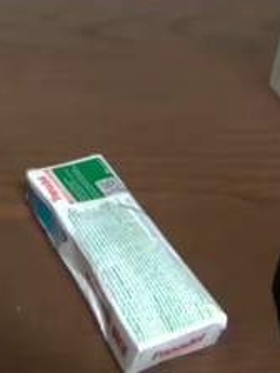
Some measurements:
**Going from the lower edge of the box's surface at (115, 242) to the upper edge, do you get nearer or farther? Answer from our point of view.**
Farther

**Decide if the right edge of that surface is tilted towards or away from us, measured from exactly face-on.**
Away

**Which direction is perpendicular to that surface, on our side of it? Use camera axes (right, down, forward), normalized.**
(0.17, -0.72, -0.67)

